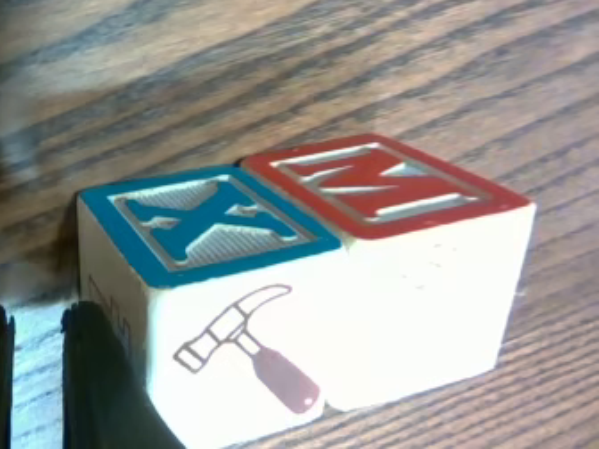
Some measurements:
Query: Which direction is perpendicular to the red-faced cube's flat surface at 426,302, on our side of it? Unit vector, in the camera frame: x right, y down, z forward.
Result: (0.58, 0.44, -0.69)
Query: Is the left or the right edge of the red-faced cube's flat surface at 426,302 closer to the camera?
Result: the left edge
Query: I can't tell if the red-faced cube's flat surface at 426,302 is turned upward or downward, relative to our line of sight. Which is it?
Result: downward
